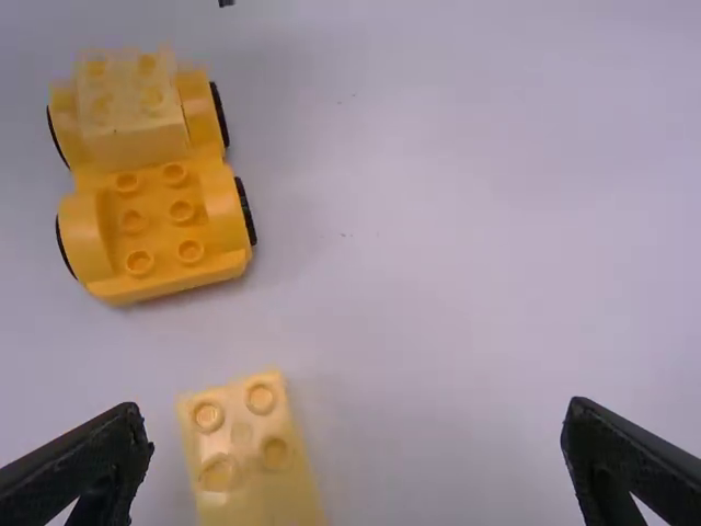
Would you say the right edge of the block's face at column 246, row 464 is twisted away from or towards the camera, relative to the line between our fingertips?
Away.

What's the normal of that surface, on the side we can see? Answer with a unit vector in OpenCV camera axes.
[0.21, -0.39, -0.89]

